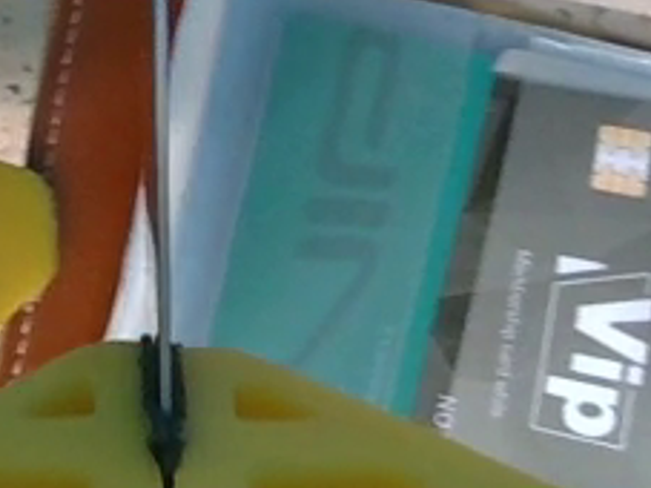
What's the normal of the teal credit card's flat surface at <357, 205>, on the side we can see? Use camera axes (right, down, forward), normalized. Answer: x=0.07, y=0.18, z=-0.98
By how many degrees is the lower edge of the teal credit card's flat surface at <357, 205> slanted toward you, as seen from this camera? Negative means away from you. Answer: -8
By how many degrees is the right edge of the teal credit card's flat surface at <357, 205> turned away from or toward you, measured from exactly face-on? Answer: 6° away
